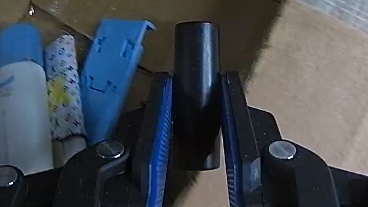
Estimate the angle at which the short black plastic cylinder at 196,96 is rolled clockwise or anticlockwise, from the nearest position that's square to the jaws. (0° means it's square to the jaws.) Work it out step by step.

Ends: upper 196,21; lower 195,170
Axis, lower to upper (right, down, forward): x=0.01, y=-1.00, z=-0.06
Fingers: x=0.03, y=-0.55, z=0.84
Result: 0 deg.

